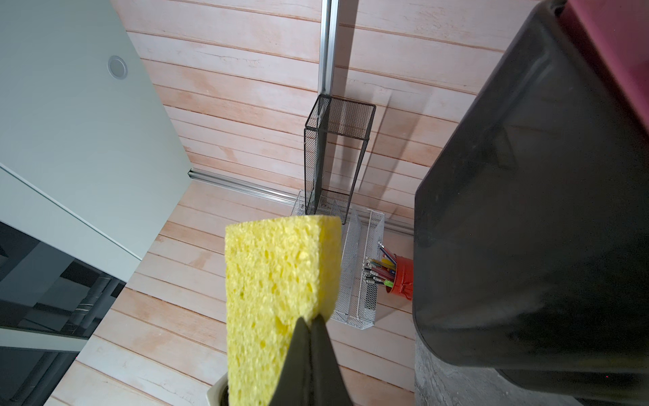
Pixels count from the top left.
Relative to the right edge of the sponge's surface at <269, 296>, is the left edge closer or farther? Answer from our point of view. Farther
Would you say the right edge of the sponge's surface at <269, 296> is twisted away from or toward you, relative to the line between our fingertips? Toward me
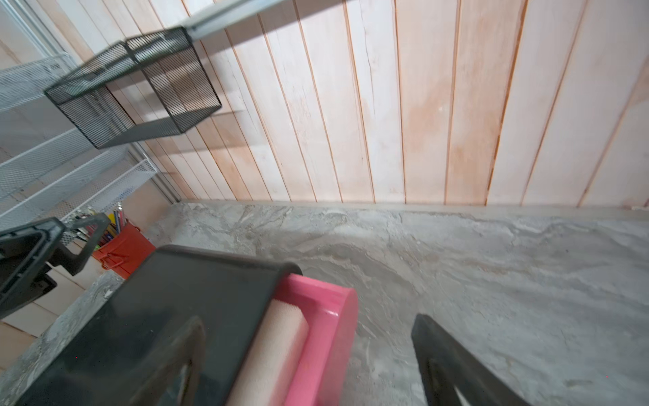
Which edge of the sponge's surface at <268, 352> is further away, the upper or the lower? The upper edge
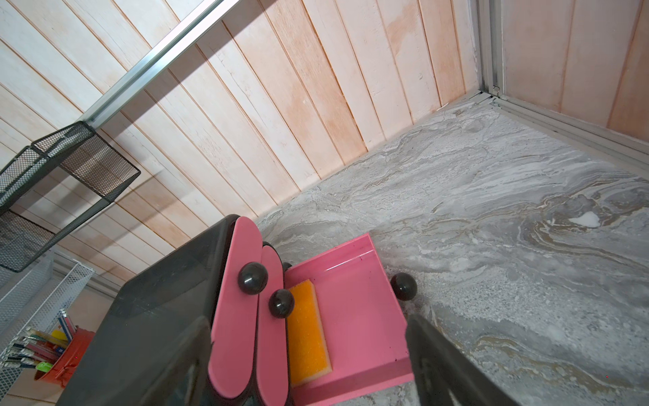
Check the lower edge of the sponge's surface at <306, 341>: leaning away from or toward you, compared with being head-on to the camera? Toward me
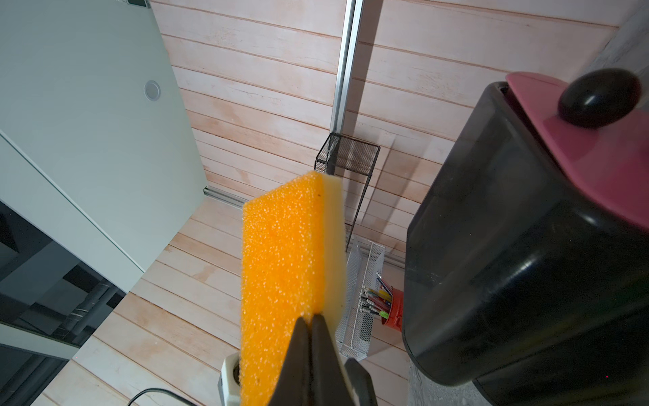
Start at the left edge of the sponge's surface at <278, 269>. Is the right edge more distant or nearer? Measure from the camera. Nearer
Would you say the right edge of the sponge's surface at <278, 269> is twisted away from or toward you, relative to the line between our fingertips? Toward me
